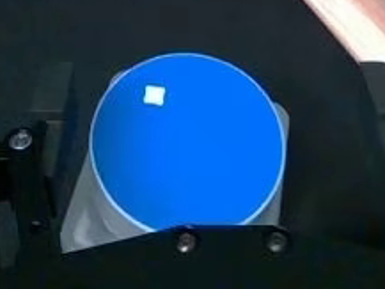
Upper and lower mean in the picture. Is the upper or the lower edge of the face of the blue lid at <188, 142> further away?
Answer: upper
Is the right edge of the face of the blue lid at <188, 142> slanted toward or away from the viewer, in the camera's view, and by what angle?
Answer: 3° away
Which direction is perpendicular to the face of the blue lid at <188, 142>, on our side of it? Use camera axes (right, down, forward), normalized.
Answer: [0.05, -0.44, -0.90]
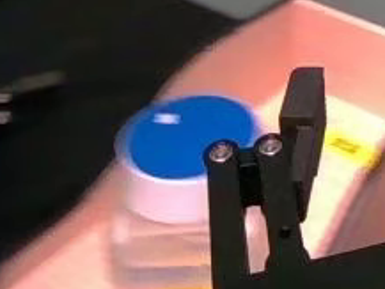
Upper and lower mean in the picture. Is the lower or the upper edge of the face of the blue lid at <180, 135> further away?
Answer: upper
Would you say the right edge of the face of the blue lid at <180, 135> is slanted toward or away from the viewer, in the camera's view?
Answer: toward
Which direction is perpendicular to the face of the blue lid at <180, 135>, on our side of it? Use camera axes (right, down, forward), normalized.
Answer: [-0.15, -0.66, -0.73]
